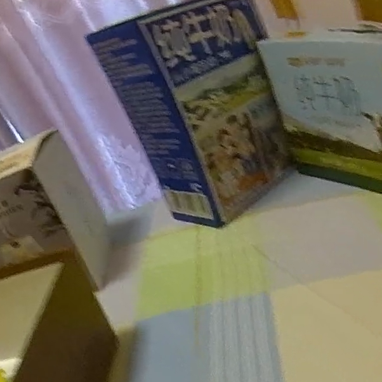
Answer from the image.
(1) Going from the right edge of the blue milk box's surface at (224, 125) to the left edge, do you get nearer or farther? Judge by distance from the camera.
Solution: nearer
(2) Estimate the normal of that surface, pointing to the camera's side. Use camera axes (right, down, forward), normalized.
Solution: (0.70, 0.08, -0.71)
